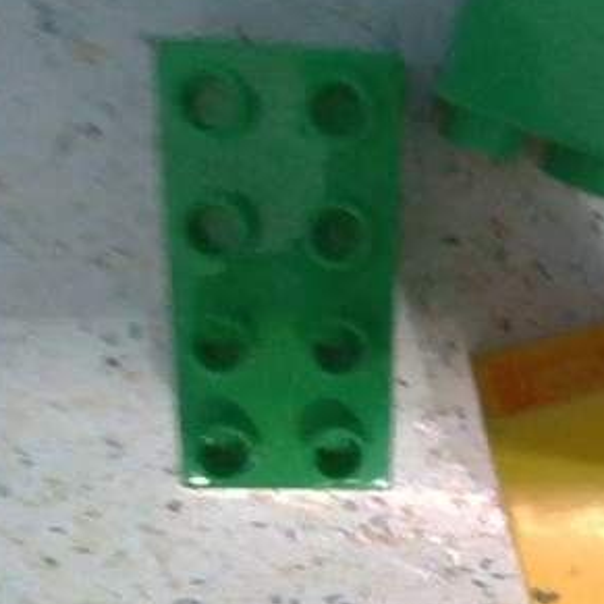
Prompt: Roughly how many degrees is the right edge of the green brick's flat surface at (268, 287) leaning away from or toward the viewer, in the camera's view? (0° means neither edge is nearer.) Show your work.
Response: Normal (right, down, forward): (-0.08, 0.20, -0.98)
Result: toward the viewer by 7 deg

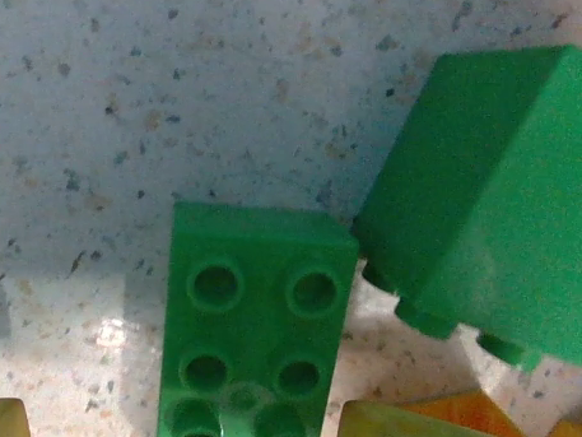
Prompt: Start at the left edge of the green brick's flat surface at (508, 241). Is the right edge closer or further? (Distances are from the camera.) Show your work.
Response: Normal (right, down, forward): (0.18, 0.27, -0.95)
Result: further

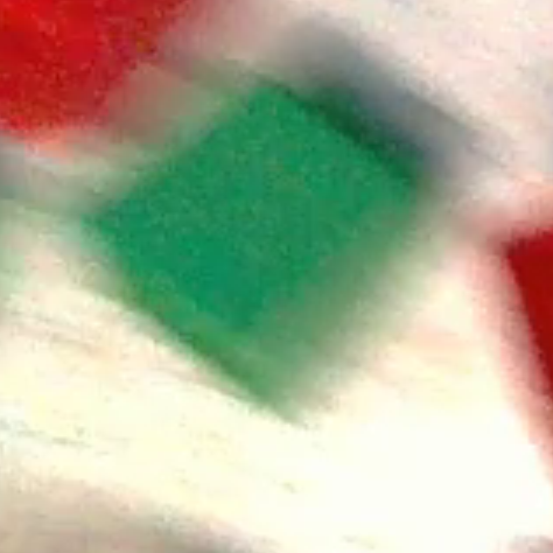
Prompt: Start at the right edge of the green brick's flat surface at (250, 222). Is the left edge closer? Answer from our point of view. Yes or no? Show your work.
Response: Normal (right, down, forward): (-0.13, -0.36, -0.92)
Result: no

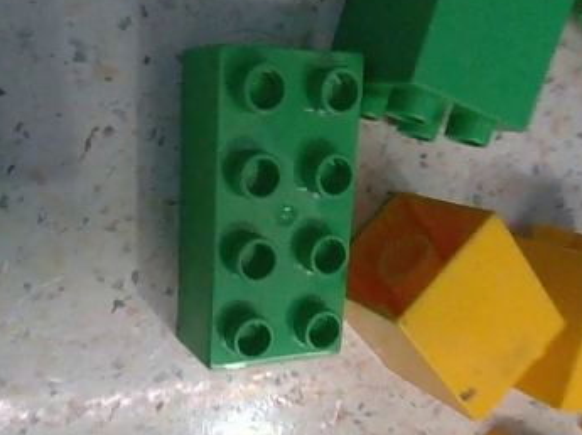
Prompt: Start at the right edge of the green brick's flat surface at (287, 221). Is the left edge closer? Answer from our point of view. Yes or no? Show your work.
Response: Normal (right, down, forward): (0.43, 0.17, -0.89)
Result: yes

